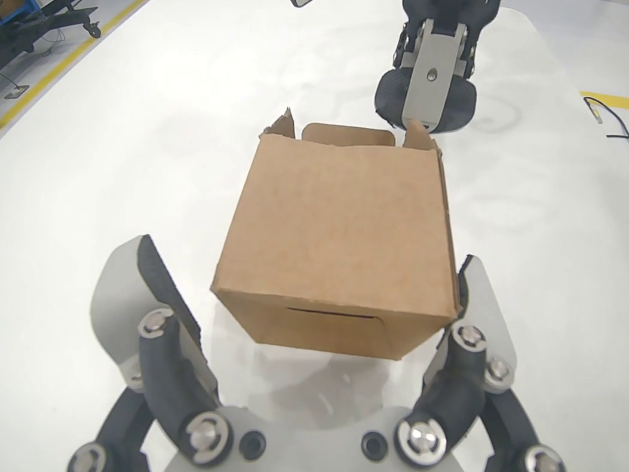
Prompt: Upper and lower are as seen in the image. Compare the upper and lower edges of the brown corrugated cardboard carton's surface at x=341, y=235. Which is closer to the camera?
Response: the lower edge

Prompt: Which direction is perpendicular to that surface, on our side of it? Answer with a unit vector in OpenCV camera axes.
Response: [-0.03, -0.54, -0.84]

